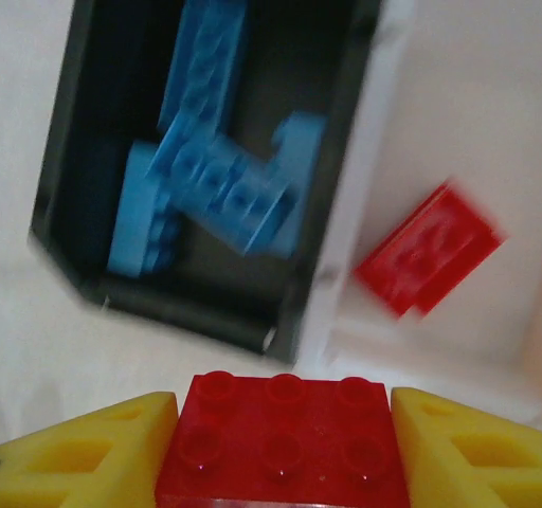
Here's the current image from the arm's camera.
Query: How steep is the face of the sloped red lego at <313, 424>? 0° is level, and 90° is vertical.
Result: 57 deg
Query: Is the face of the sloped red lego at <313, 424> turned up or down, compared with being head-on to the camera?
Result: up
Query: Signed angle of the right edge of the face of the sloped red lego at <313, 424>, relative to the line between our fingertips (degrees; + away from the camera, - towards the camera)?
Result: -2
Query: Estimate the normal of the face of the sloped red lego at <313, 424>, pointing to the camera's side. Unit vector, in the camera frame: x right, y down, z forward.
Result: [-0.06, -0.81, -0.59]
